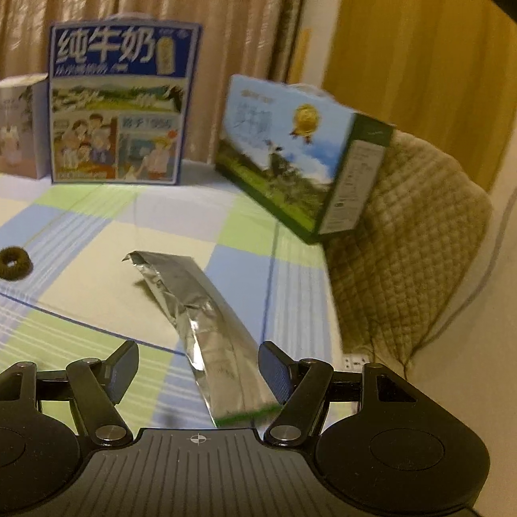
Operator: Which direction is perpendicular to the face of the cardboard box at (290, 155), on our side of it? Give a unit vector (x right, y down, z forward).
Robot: x=-0.77, y=0.17, z=-0.62
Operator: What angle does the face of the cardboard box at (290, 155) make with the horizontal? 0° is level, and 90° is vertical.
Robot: 89°
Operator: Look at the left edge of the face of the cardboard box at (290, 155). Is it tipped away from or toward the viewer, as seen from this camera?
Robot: Away
